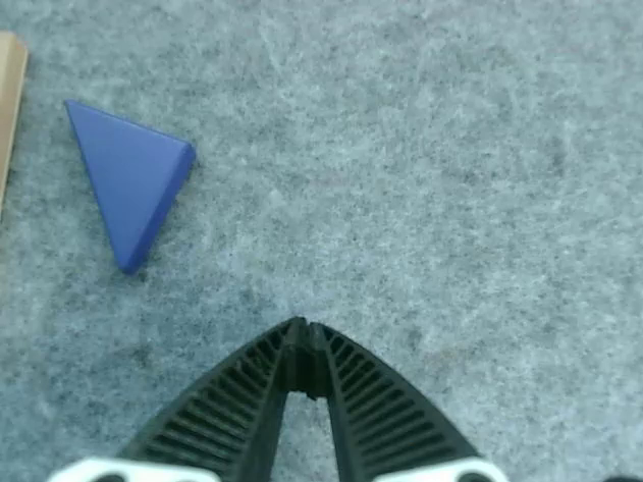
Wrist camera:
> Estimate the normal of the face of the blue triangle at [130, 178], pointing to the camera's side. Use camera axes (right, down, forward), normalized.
x=-0.07, y=-0.24, z=-0.97
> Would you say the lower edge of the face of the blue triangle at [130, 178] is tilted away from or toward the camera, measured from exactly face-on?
Toward the camera.
